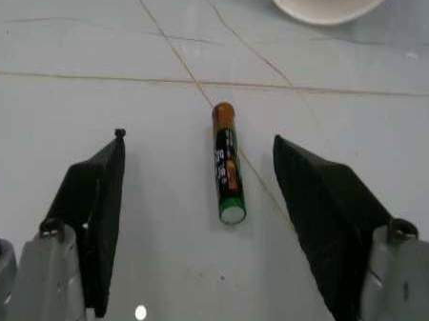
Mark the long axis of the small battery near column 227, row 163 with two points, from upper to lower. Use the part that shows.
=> column 221, row 102 and column 232, row 225
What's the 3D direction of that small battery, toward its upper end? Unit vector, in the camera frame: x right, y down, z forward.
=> (-0.06, -0.73, 0.68)
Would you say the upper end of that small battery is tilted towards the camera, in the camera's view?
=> Nope
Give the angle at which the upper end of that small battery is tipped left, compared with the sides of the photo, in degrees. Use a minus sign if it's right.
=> 5
